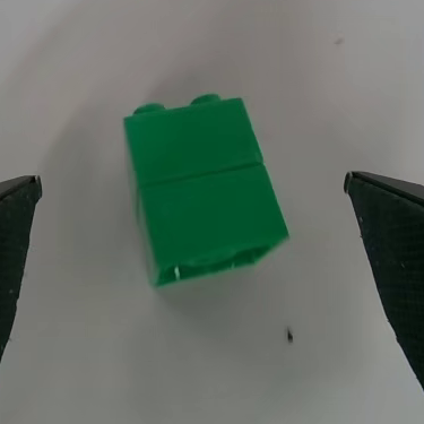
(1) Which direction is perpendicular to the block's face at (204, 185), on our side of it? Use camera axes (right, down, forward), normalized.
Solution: [0.12, -0.26, -0.96]
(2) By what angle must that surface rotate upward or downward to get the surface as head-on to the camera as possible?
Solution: Turn it down by 19°.
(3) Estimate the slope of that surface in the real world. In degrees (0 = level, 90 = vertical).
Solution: 2°.
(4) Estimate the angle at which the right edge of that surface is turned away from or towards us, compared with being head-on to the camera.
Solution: Away by 6°.
